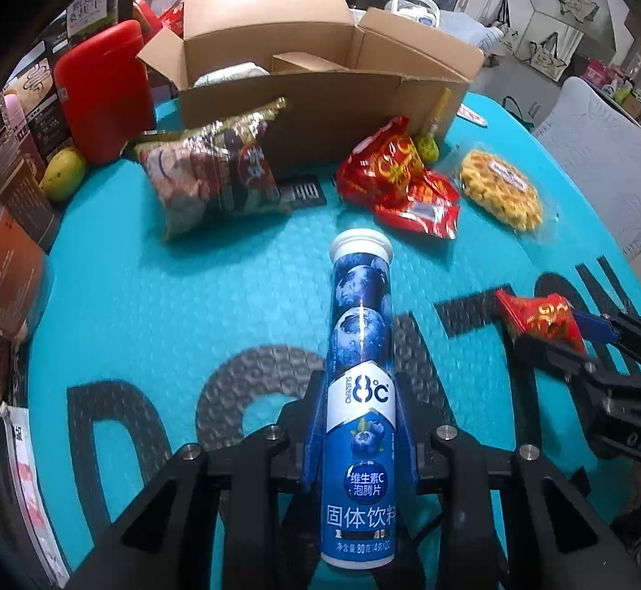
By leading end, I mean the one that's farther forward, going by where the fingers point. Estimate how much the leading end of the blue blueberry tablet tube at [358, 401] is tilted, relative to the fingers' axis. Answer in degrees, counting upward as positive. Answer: 45
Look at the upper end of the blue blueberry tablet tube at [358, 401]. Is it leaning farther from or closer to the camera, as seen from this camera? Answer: farther
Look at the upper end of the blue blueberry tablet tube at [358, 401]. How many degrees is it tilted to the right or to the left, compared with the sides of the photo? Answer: right by 1°
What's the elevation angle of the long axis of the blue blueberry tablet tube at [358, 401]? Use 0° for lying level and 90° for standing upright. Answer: 3°
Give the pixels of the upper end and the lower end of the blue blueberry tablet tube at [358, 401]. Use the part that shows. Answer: [362, 229] and [354, 569]
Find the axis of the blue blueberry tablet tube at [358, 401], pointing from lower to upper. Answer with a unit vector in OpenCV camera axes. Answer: x=0.09, y=-0.85, z=0.52
